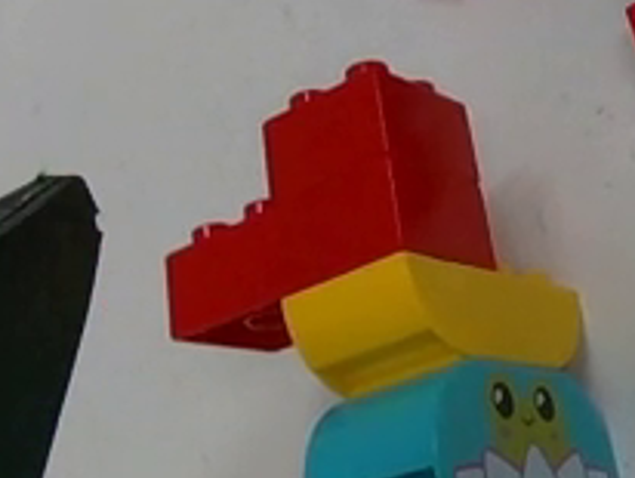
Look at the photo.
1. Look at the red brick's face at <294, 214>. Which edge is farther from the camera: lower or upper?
the upper edge
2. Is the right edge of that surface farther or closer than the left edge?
closer
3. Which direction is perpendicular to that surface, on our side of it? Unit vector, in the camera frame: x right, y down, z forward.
(-0.67, -0.16, -0.72)
